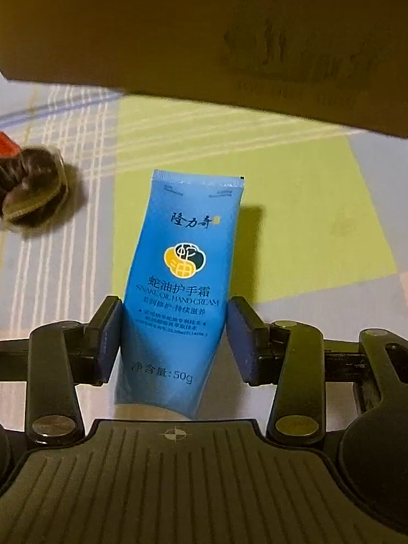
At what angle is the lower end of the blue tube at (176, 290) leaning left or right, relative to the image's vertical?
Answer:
left by 10 degrees
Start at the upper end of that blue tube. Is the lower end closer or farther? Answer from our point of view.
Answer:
closer
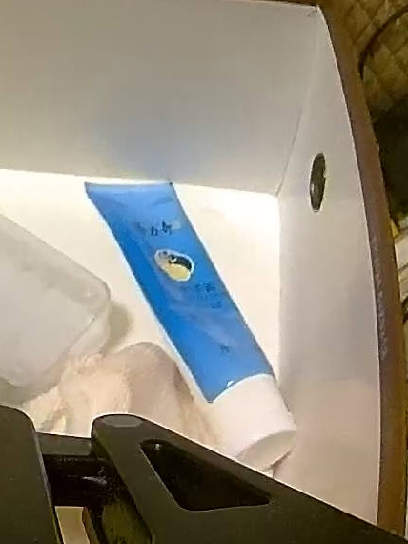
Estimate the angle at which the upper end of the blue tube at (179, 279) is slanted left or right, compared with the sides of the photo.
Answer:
left by 29 degrees
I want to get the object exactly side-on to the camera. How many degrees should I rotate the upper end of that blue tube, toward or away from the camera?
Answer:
turn it toward the camera by 43 degrees
